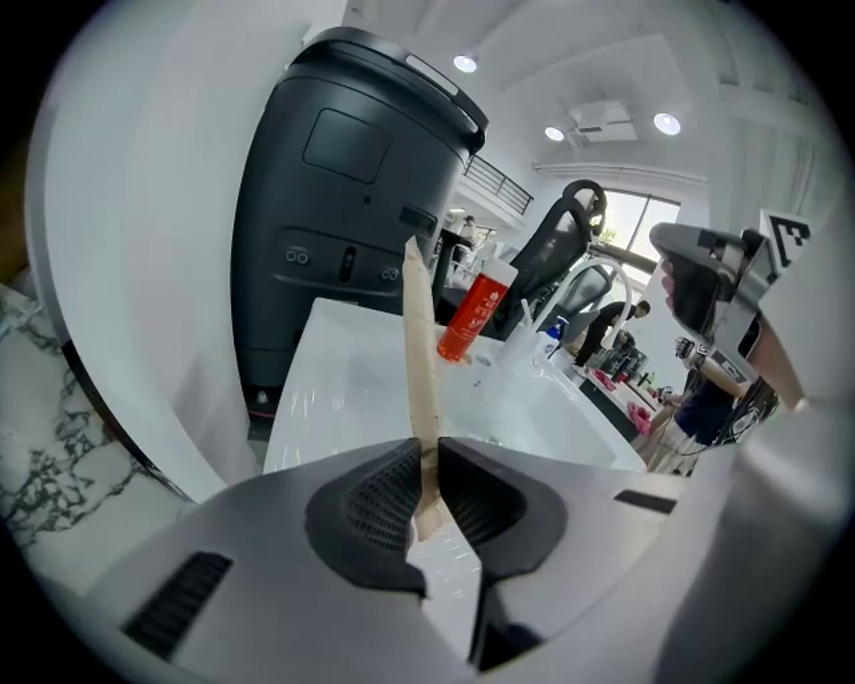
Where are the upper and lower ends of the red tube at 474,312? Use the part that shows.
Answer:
505,262 and 443,358
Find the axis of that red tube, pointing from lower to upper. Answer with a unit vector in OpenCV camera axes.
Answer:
(0.43, -0.75, -0.50)
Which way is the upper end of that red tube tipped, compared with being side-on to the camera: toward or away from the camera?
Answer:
Toward.
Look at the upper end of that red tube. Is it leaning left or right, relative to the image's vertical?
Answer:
Right.
